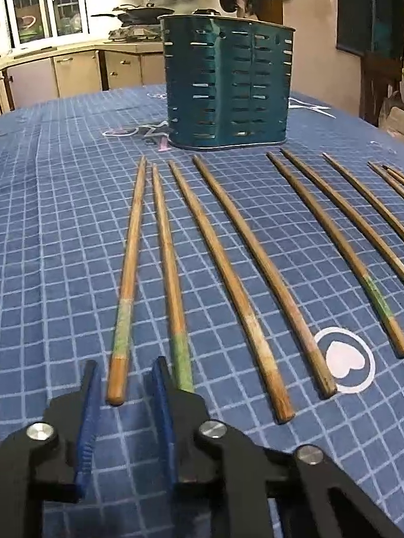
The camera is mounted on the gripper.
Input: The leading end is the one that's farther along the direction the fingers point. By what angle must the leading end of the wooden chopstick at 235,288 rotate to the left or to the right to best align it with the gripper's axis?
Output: Turn it 6 degrees to the right.
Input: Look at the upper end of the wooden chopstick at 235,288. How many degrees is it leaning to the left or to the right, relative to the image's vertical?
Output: 24 degrees to the left.
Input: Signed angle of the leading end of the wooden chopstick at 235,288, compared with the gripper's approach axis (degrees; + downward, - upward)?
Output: -31
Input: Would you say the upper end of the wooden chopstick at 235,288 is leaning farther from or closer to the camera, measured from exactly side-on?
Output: Farther from the camera.
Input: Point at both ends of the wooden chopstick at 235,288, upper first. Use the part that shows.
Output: 169,160 and 286,421
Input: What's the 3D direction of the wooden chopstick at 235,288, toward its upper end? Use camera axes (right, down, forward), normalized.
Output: x=-0.26, y=-0.66, z=0.70
